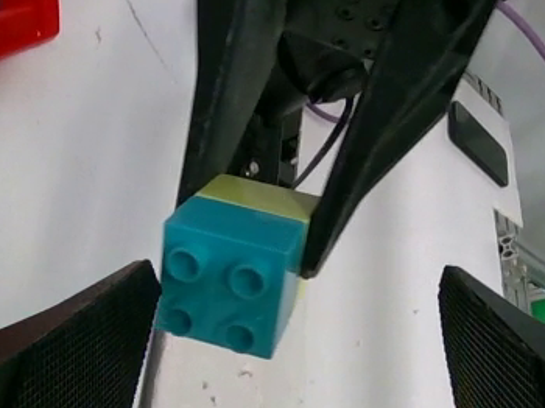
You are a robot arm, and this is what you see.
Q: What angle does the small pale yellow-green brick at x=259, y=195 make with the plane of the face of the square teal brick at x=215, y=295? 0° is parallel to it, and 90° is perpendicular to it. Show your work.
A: Ends: right x=315, y=208; left x=202, y=182
Axis, left to right (right, down, forward): [0.96, 0.22, -0.14]
Other normal: [-0.15, 0.23, -0.96]
Result: 2 deg
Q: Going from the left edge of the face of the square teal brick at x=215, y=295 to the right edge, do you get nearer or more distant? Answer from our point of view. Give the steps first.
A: Normal (right, down, forward): [-0.15, 0.23, -0.96]
Result: nearer
